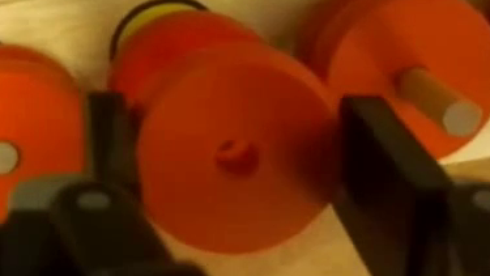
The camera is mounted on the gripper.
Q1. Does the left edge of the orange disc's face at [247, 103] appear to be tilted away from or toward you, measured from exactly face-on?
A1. toward

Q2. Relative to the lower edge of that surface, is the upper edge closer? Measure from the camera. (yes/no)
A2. yes

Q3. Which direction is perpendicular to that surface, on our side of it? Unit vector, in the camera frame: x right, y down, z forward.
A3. (0.15, 0.24, -0.96)

